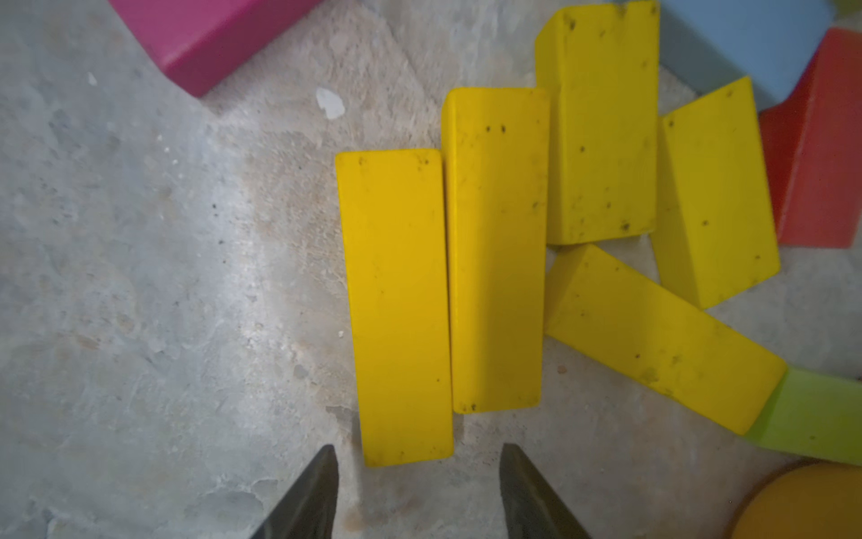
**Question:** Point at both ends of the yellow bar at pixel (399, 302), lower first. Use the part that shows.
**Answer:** (409, 462) and (390, 150)

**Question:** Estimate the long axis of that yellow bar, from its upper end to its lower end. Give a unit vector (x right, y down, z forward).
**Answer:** [0.05, 0.99, 0.12]

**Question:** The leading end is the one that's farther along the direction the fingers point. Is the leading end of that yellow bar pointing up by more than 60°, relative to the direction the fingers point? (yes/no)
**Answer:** yes

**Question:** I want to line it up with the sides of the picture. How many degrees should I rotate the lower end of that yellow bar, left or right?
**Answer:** turn it left by 3°

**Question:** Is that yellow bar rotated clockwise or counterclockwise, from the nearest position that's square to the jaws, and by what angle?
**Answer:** counterclockwise by 4°

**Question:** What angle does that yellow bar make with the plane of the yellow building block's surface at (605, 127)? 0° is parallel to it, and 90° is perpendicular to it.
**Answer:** 0°

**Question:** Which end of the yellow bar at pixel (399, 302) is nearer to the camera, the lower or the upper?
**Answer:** the upper end

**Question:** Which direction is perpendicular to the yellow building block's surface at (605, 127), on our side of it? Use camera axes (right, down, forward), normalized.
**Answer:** [0.13, 0.12, -0.98]

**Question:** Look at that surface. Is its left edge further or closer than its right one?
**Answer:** closer

